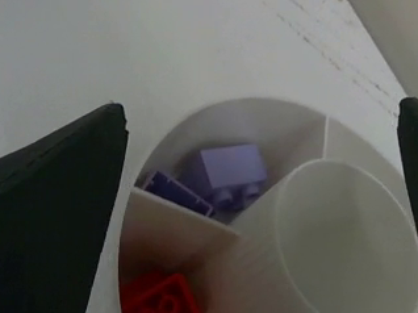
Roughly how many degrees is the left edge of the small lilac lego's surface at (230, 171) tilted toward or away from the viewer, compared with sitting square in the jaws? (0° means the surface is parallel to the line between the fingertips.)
toward by 50 degrees
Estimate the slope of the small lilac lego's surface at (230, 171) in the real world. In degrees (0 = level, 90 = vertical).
23 degrees
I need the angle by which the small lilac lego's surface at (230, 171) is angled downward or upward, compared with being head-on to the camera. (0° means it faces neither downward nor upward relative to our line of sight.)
up by 13 degrees
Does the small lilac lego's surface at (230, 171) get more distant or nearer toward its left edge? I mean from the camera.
nearer
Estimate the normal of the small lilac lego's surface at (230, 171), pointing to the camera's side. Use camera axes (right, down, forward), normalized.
x=0.68, y=-0.17, z=-0.71
